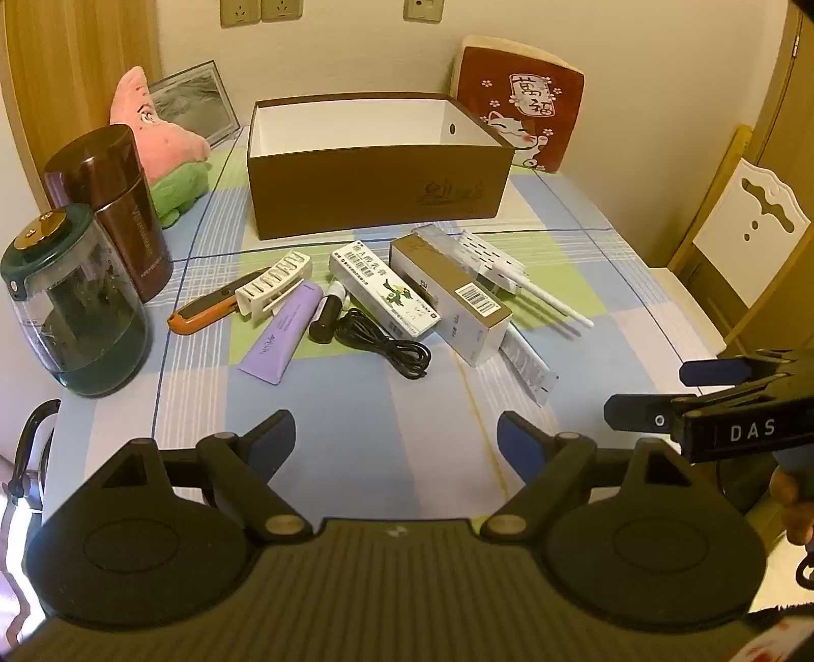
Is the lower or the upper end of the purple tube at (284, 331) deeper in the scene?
the upper end
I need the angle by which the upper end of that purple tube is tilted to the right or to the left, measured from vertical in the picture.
30° to the right
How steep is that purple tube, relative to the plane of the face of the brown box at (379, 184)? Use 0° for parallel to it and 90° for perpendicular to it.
52°
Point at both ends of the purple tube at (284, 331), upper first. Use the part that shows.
(313, 282) and (256, 380)
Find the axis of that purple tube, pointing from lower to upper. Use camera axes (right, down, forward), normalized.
[0.36, -0.82, 0.46]
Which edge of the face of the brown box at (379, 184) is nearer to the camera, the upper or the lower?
the upper edge
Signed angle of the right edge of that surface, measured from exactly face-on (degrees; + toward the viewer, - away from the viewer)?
-16
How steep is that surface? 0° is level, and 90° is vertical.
88°
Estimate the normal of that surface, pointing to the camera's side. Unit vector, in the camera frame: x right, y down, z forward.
[0.28, 0.78, -0.56]
